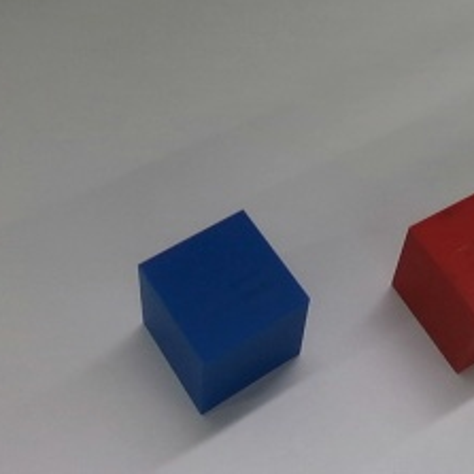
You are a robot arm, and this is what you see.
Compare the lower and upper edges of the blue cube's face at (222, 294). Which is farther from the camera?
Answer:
upper
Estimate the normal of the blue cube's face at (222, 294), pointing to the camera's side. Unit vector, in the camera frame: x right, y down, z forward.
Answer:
[0.03, -0.44, -0.90]
